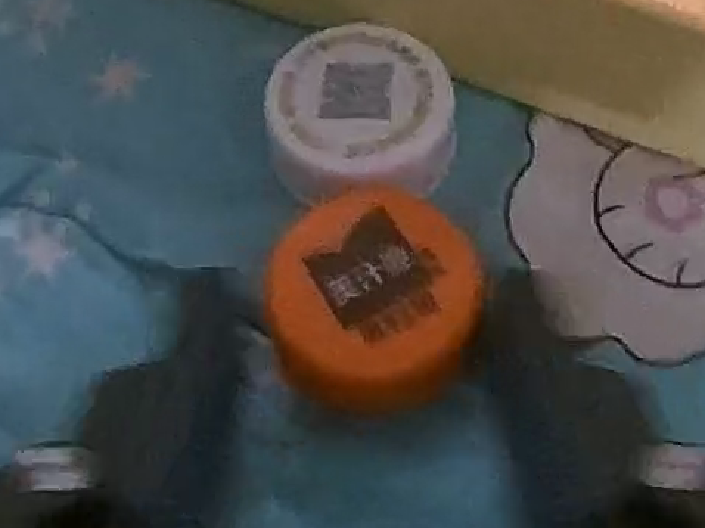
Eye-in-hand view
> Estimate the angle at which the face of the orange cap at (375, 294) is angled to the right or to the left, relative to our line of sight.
left by 2°
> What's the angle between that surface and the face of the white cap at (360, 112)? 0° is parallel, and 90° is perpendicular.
3°
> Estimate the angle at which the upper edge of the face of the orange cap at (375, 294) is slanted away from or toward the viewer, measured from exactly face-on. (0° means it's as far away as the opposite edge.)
away by 24°
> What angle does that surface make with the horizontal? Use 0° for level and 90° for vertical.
2°
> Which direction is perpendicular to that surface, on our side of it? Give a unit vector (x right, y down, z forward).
(-0.06, -0.44, -0.90)
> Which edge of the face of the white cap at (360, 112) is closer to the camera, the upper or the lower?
lower
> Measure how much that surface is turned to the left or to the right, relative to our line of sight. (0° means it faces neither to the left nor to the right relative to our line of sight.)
left by 5°
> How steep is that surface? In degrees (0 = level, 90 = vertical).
2°
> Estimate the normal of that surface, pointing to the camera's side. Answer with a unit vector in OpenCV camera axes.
(-0.08, -0.39, -0.92)
